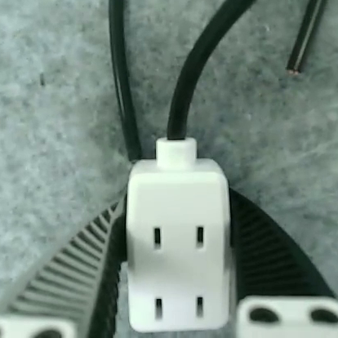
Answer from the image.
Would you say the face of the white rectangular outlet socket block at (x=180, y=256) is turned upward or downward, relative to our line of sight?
Down.

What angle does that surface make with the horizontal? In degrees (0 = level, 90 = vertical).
10 deg.

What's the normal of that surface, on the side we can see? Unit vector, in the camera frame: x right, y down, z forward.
(-0.01, 0.21, -0.98)

